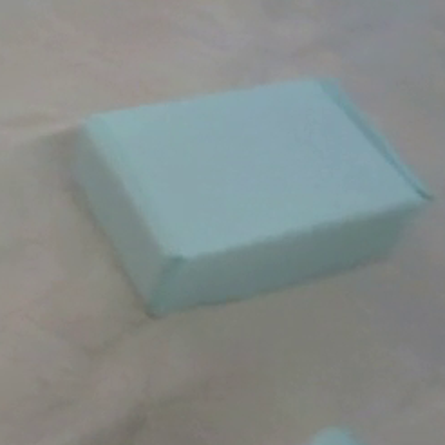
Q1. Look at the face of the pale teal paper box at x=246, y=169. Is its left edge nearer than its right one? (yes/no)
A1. yes

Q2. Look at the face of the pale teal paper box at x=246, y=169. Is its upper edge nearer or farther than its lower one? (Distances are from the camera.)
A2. farther

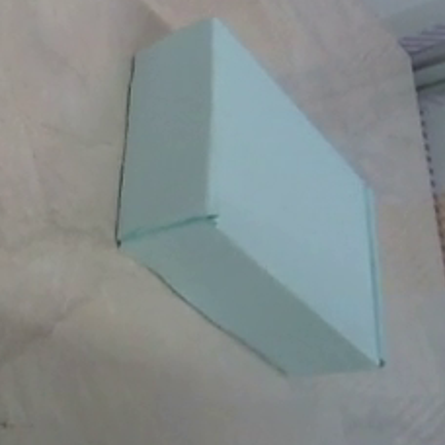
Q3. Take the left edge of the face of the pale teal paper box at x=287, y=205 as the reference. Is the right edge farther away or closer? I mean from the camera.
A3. farther away

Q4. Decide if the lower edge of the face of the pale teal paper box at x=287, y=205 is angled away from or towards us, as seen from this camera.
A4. towards

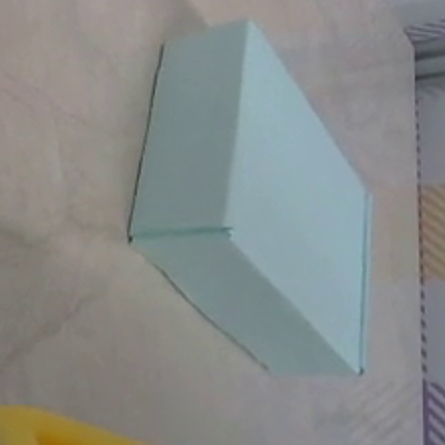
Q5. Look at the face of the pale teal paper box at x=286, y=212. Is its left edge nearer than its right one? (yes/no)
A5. yes

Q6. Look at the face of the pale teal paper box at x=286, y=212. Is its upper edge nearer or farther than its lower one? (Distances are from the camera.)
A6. farther

